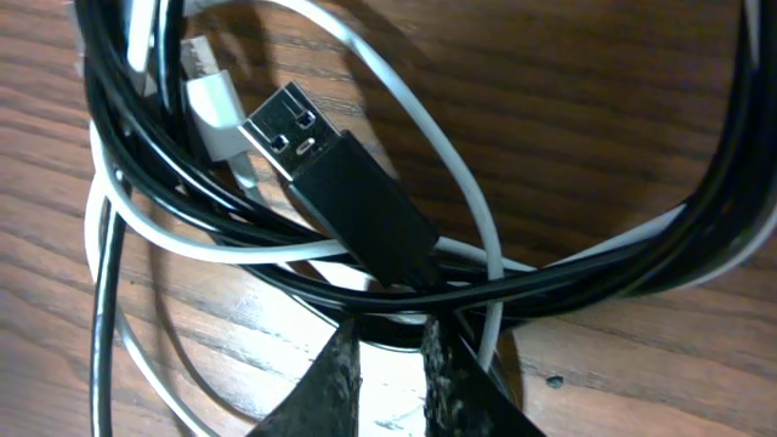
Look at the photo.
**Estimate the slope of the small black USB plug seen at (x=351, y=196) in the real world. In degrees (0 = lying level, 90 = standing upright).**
4 degrees

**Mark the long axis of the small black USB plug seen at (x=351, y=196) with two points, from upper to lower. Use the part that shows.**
(x=267, y=100) and (x=431, y=287)

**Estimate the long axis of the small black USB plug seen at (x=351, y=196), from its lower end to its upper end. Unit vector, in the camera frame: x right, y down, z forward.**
[-0.65, -0.75, -0.16]

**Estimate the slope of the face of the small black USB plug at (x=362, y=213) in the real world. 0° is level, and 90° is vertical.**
20 degrees

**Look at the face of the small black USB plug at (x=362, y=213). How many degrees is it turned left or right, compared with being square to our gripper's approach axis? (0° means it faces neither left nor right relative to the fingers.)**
Right by 8 degrees

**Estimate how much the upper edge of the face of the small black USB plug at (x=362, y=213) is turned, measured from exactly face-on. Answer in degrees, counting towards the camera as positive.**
7

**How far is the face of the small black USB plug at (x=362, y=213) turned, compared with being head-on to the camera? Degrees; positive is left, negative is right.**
-4

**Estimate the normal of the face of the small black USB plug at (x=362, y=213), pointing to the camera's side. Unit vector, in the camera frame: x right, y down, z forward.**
[0.14, 0.14, -0.98]

